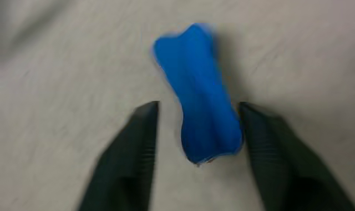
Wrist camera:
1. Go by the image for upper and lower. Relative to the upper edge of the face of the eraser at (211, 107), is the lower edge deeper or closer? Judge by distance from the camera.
Closer
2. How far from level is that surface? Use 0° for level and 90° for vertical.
12 degrees
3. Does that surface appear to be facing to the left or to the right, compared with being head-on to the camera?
Left
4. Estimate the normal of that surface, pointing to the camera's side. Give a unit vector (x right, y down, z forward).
(-0.34, -0.26, -0.90)
